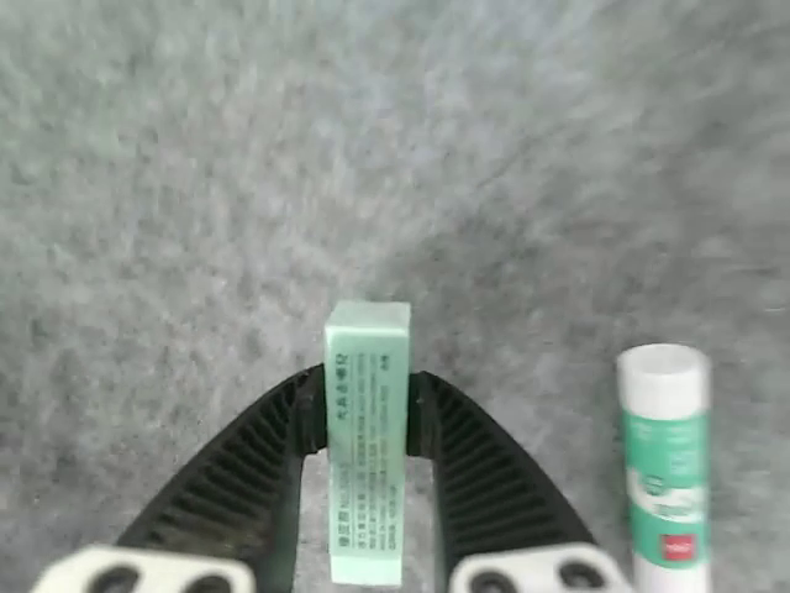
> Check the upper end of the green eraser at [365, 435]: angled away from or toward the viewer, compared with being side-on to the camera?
Toward.
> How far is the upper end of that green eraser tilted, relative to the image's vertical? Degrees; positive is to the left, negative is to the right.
1
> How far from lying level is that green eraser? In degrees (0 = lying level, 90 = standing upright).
1°.
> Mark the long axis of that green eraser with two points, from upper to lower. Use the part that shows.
[362, 300] and [369, 587]
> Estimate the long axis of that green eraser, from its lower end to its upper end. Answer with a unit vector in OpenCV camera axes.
(0.00, -0.95, -0.31)
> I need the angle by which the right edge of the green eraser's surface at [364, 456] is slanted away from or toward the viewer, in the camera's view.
6° toward.
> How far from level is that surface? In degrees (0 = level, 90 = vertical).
4°.
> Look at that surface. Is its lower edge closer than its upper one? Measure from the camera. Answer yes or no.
No.
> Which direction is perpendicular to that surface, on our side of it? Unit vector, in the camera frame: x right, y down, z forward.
(-0.05, 0.32, -0.95)
